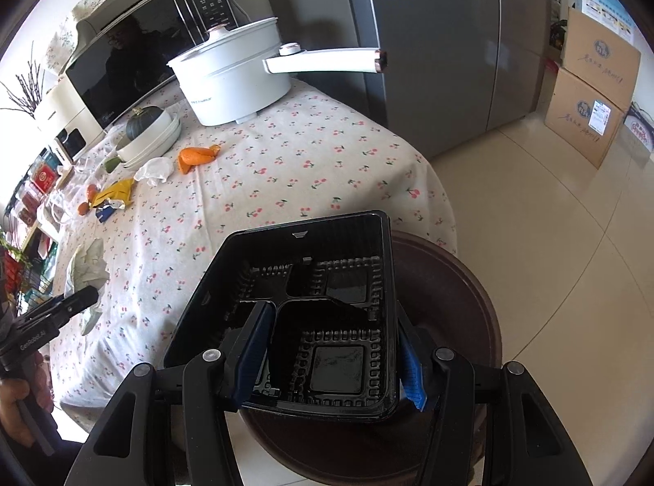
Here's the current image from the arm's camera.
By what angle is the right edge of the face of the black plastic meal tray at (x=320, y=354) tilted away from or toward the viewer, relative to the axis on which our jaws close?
13 deg toward
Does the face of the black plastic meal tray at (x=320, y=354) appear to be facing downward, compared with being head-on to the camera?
no
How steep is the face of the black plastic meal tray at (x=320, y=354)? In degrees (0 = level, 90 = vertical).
18 deg
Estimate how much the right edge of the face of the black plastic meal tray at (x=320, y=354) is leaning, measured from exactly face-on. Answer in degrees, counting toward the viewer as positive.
16
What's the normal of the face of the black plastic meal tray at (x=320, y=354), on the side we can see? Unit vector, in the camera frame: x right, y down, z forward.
(-0.22, -0.77, -0.59)
